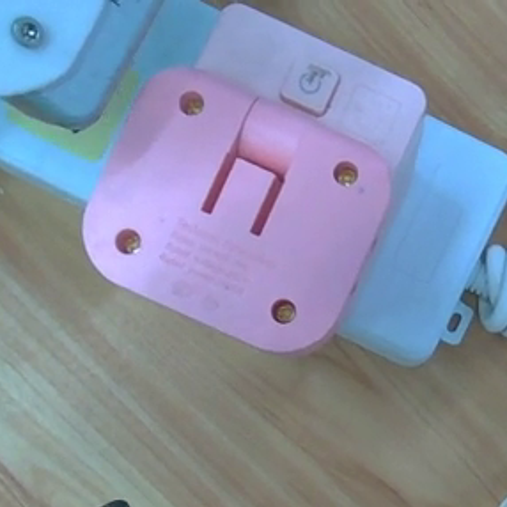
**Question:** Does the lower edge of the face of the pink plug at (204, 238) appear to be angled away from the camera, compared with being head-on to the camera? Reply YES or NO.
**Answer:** NO

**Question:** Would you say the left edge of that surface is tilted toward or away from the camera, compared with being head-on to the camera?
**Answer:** Away from the camera

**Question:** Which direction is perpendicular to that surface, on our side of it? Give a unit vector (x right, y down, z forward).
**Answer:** x=-0.13, y=-0.22, z=-0.97

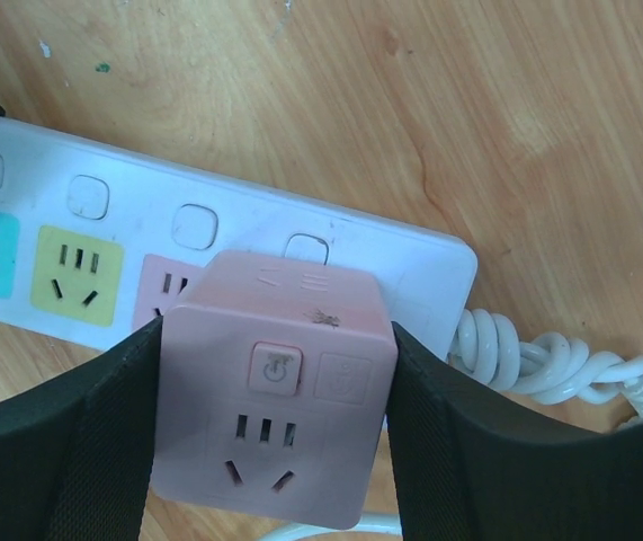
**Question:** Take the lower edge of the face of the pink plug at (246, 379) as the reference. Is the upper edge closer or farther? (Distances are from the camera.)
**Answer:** Closer

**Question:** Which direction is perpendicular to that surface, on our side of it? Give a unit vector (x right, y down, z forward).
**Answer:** x=0.00, y=0.16, z=-0.99

